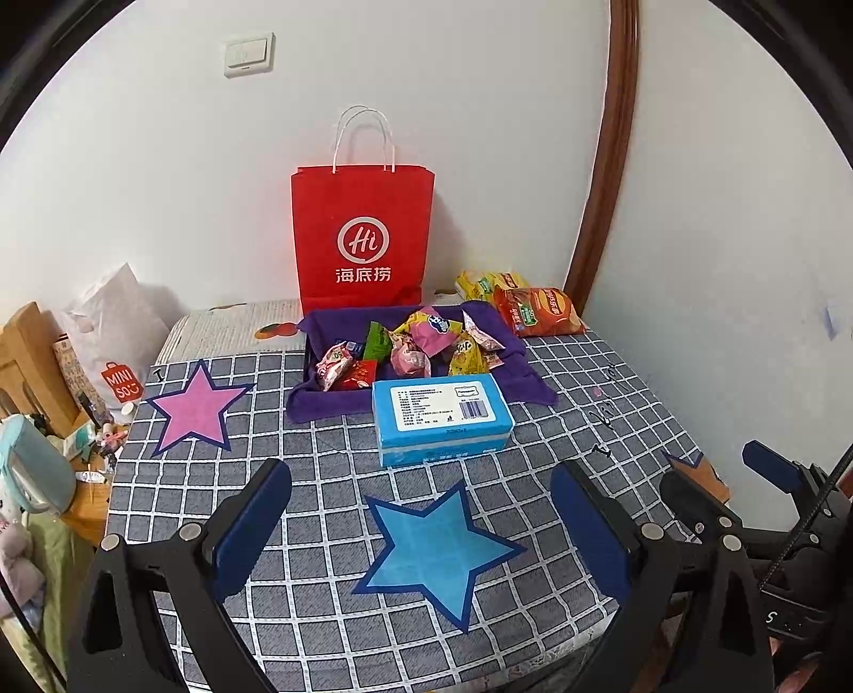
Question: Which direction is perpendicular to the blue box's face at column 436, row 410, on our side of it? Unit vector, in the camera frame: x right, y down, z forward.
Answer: x=0.11, y=-0.76, z=-0.64

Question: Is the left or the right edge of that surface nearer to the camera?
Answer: left

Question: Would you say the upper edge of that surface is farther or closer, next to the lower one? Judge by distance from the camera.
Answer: farther

